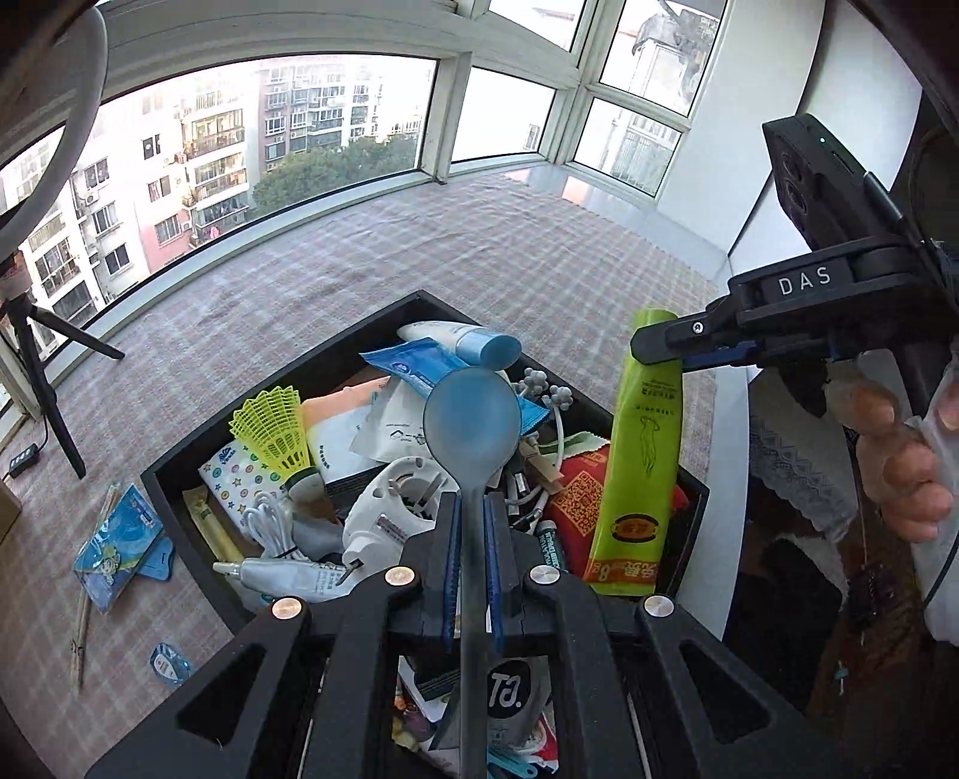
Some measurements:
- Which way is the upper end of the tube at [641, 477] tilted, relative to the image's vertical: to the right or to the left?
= To the right.
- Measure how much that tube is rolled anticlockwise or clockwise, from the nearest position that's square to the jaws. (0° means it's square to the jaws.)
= Clockwise by 9 degrees.
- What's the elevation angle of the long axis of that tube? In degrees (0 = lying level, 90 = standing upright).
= 37 degrees.
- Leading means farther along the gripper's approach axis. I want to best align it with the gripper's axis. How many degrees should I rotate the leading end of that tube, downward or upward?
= Turn it downward by 72 degrees.
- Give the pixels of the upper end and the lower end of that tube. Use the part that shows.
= [657, 356] and [612, 595]
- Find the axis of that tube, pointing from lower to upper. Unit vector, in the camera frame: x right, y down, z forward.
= [0.16, -0.98, 0.09]
